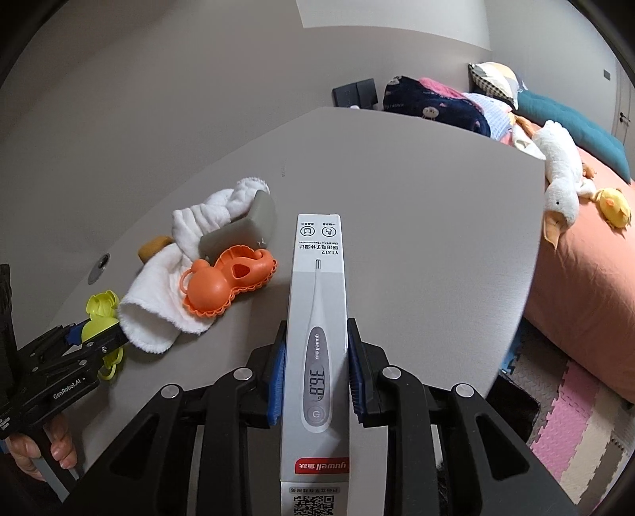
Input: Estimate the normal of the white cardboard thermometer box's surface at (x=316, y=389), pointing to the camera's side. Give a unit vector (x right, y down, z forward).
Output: x=0.01, y=-0.63, z=-0.78
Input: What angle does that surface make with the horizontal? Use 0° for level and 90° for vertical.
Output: 12°
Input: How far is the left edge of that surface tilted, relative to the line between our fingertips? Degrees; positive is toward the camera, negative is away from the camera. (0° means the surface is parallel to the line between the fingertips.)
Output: 0
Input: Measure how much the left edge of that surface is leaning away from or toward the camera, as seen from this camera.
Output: 0°
